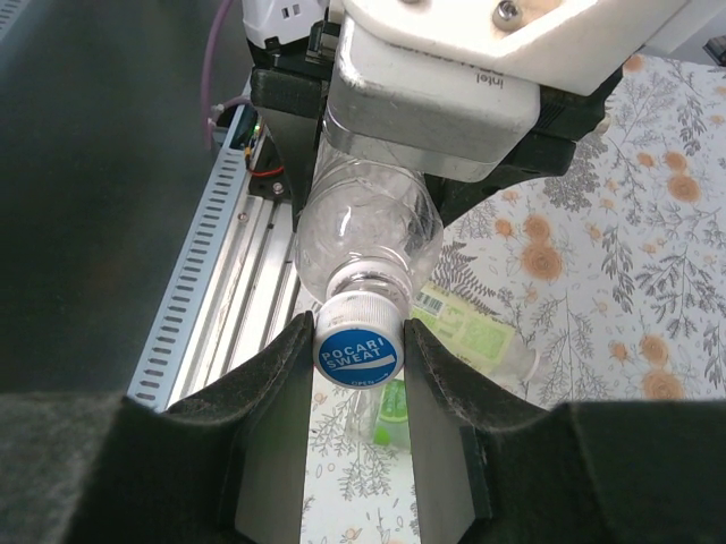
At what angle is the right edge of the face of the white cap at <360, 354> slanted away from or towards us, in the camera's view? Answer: towards us by 1°
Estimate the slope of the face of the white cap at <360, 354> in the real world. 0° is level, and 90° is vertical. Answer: 52°
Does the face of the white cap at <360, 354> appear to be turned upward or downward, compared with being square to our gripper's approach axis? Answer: upward
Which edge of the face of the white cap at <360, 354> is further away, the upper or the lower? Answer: the lower edge
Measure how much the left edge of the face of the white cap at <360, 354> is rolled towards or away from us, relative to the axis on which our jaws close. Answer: 0°
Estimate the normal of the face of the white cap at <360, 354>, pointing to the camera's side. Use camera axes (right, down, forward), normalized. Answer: [-0.02, 0.47, -0.88]
